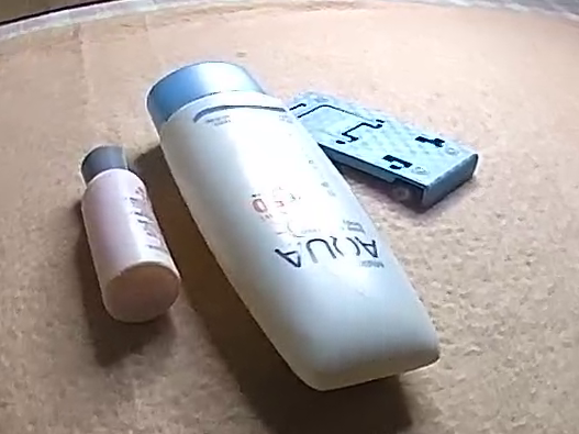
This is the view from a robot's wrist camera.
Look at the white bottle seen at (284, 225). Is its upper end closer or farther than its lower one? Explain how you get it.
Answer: Ends: upper (182, 64); lower (385, 391)
Axis, lower to upper (right, down, forward): x=-0.39, y=-0.63, z=0.67
Result: farther
